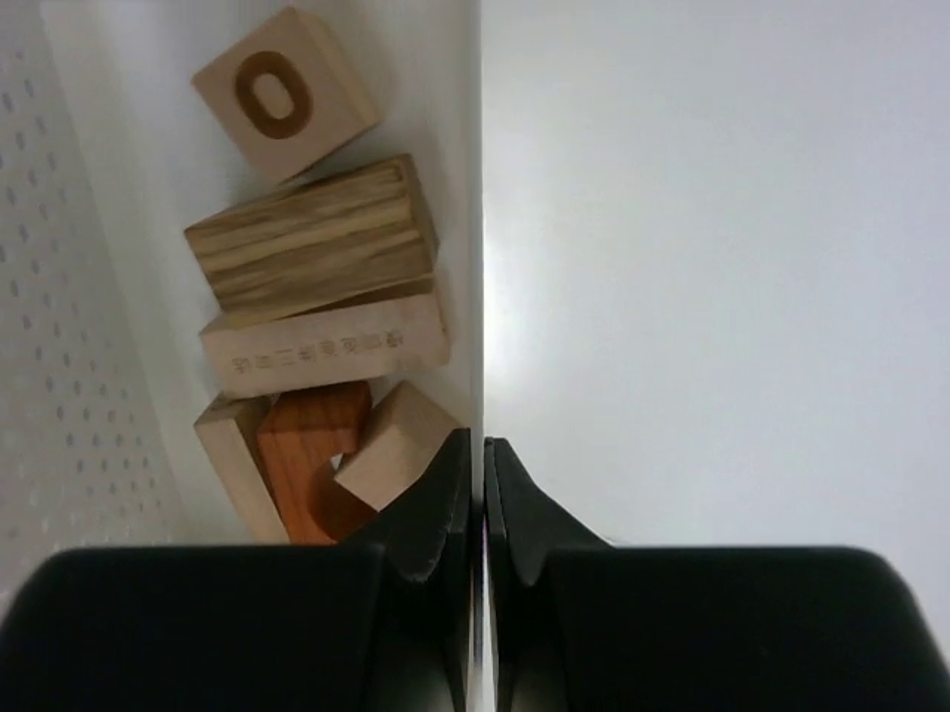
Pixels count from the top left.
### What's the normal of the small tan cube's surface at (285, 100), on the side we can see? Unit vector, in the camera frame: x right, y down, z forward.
x=0.00, y=0.41, z=-0.91

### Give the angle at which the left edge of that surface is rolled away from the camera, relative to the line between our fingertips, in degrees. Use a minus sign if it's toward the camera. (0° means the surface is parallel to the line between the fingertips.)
-1

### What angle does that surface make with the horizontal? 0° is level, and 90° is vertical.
7 degrees.

